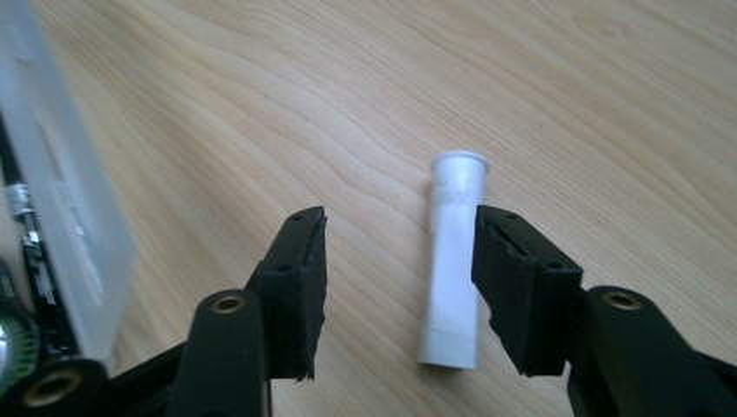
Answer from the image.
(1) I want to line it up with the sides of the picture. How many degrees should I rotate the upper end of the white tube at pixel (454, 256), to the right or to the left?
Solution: turn it left by 4 degrees
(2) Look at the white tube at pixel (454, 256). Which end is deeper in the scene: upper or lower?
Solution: upper
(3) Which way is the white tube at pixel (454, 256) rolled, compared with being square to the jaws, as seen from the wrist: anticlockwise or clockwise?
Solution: clockwise
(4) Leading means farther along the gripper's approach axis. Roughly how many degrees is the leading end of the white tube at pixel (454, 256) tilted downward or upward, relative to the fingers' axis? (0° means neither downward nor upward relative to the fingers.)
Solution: up by 50 degrees
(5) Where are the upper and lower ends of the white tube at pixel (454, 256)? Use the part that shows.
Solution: (462, 152) and (445, 366)
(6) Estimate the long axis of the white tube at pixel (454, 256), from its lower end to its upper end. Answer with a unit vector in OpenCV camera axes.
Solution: (0.16, -0.91, 0.38)
